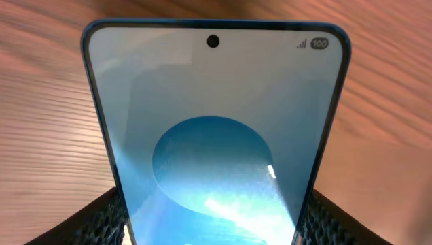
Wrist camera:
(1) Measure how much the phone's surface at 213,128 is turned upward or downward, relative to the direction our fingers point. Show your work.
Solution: Normal (right, down, forward): x=-0.03, y=0.46, z=-0.89
Fingers: x=0.00, y=-0.44, z=0.90
Result: 1 degree down
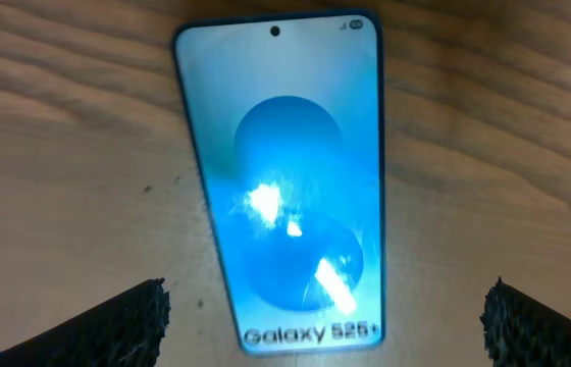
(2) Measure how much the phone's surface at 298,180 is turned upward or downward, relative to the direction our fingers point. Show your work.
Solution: Normal (right, down, forward): x=-0.07, y=0.37, z=-0.93
Fingers: x=0.12, y=-0.44, z=0.89
Result: 5 degrees up
